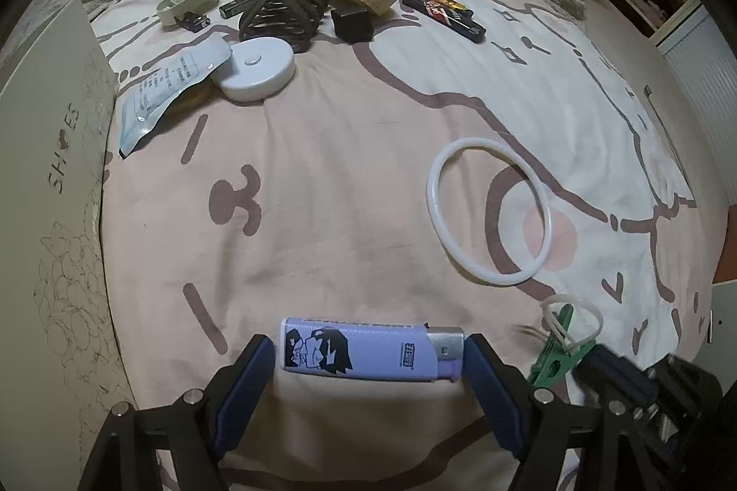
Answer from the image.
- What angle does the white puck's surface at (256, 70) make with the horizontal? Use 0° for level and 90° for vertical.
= 7 deg
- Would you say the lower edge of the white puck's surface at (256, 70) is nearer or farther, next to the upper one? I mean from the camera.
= Nearer
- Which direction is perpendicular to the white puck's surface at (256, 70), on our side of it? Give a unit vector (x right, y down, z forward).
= (0.14, -0.15, -0.98)
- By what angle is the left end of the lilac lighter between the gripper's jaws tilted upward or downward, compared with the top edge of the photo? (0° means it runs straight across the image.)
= 3 deg upward
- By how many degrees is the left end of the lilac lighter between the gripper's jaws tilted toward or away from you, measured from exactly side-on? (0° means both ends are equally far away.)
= 4 deg toward me
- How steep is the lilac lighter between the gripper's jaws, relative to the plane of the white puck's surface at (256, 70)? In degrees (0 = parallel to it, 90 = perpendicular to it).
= 6 deg
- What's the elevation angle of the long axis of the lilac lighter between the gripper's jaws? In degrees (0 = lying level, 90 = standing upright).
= 3 deg
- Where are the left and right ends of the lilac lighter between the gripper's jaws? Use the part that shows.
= (278, 345) and (465, 355)
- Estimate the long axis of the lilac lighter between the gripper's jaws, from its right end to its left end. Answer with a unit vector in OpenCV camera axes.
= (-1.00, -0.07, -0.02)
